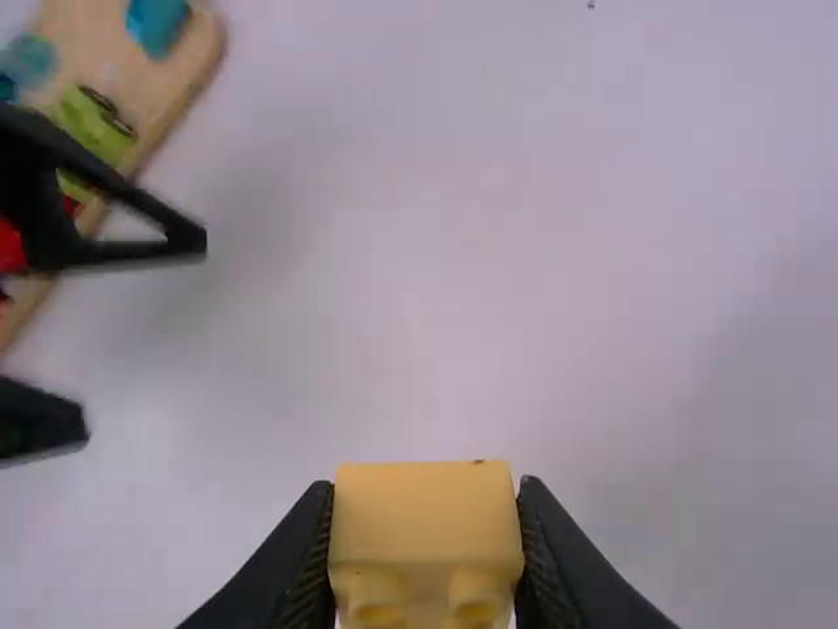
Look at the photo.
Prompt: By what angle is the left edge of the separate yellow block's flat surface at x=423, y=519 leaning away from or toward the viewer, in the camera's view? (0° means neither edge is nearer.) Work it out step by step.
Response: Normal (right, down, forward): [-0.04, -0.76, -0.64]
Result: 2° away from the viewer.

